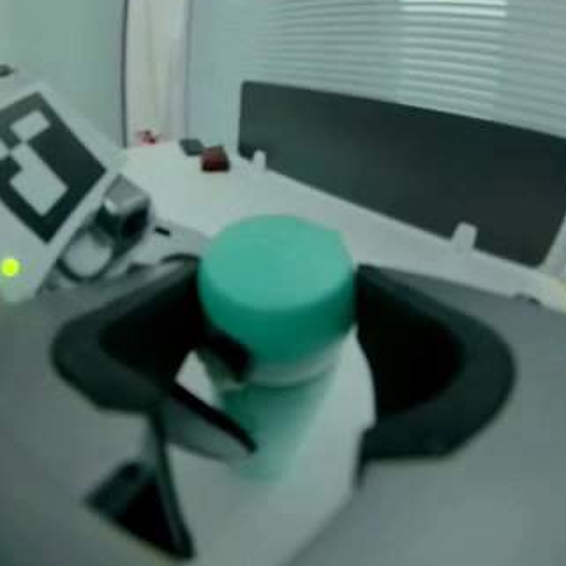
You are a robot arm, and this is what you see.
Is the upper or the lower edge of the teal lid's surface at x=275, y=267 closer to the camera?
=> lower
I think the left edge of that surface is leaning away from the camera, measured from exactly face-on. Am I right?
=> no
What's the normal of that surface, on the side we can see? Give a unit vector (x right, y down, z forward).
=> [0.15, -0.64, -0.76]
